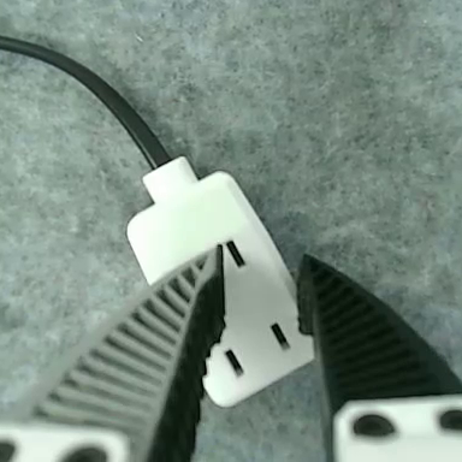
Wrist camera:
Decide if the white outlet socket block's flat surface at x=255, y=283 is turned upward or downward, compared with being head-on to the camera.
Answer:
Down.
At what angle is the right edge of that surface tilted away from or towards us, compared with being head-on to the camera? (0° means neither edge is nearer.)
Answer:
6 deg towards.
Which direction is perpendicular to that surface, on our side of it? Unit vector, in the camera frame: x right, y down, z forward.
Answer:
(-0.15, 0.09, -0.98)
